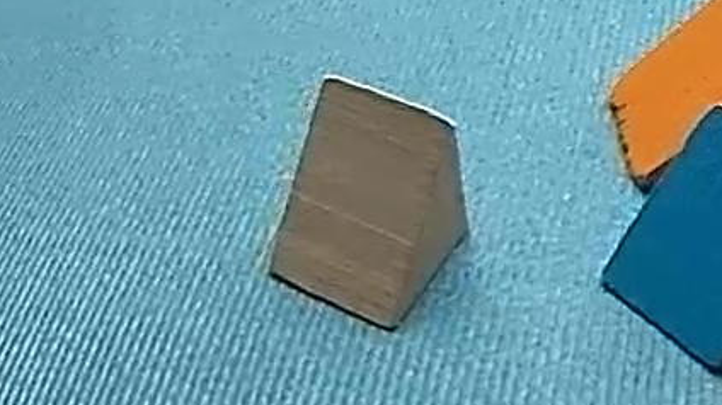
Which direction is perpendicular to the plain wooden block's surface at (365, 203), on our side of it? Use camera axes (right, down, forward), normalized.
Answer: [-0.50, 0.02, -0.86]
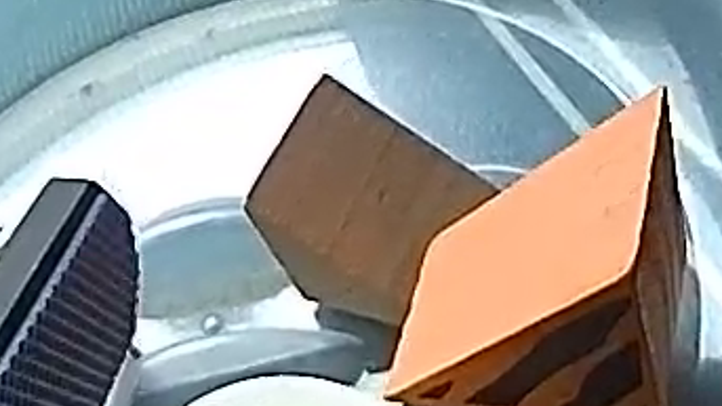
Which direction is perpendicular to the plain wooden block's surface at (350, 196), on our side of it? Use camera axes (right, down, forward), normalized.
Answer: [0.28, -0.31, -0.91]
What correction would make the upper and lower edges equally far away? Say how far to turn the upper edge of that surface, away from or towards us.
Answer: turn it 19 degrees towards us
